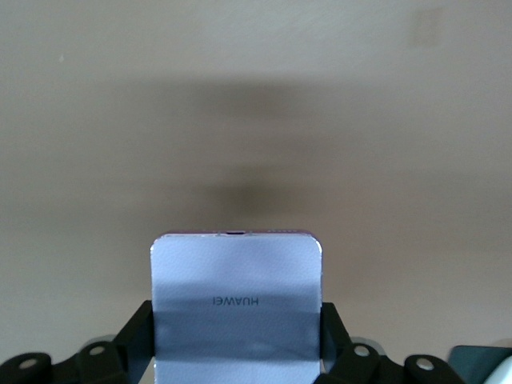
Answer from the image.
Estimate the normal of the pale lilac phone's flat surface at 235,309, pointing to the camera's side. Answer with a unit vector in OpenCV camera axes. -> x=-0.01, y=0.06, z=-1.00
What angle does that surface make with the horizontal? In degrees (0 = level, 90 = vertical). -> 21 degrees
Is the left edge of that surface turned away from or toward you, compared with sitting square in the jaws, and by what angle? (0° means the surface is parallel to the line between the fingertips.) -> 0 degrees
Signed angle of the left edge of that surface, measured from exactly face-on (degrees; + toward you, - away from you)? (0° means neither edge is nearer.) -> -4
